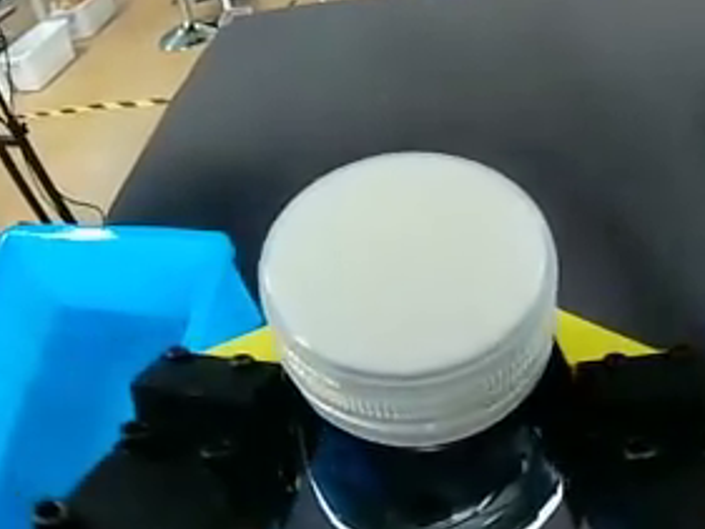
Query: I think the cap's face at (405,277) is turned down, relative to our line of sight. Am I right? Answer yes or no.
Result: No.
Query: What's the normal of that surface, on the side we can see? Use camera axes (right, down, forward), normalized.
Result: [-0.16, -0.48, -0.86]
